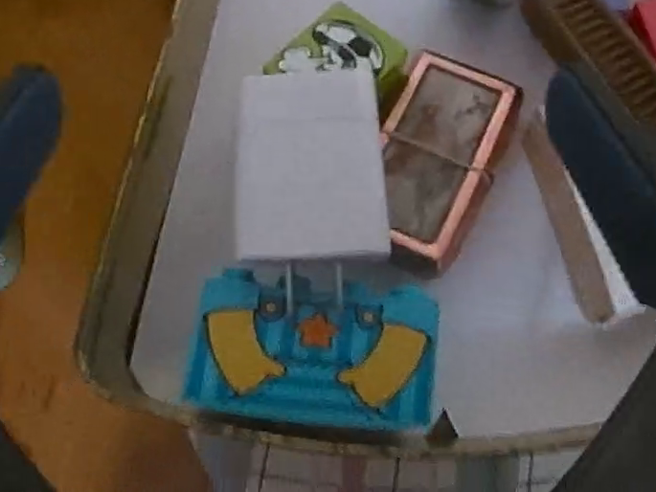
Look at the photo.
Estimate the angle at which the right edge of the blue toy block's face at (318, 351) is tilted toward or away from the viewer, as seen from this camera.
away by 1 degree
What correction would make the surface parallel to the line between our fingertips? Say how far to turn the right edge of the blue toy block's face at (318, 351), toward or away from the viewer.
turn it away from the viewer by 2 degrees
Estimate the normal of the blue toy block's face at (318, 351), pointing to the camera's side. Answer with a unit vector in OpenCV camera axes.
[0.02, -0.24, -0.97]
